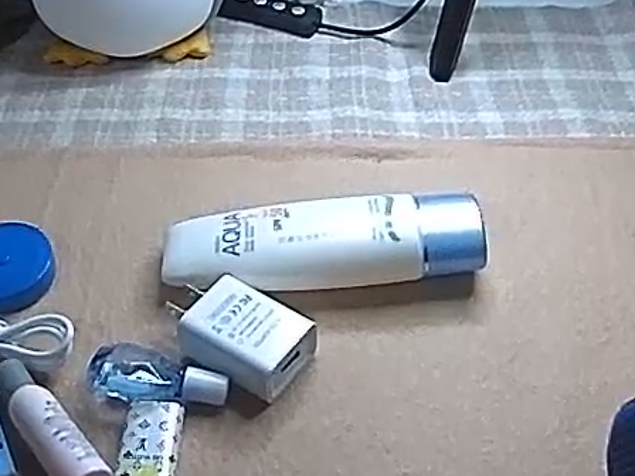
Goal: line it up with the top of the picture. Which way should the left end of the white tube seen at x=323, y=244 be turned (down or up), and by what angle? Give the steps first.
Ends: left x=160, y=253; right x=485, y=232
Result: Turn it 4 degrees up
